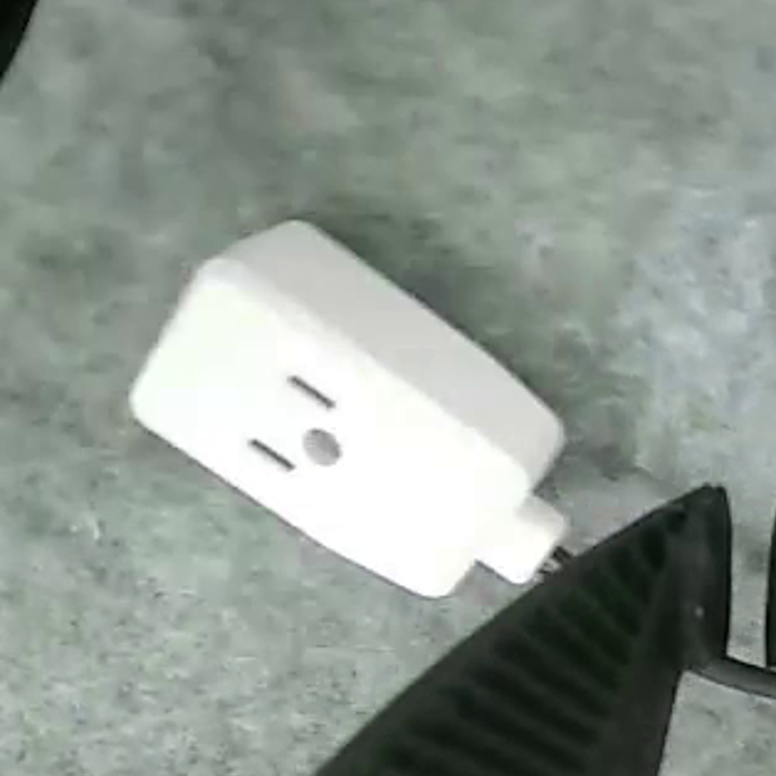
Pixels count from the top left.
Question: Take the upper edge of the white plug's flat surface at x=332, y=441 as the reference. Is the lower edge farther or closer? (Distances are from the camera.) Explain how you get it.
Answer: Normal (right, down, forward): (-0.39, 0.41, -0.83)
Result: farther

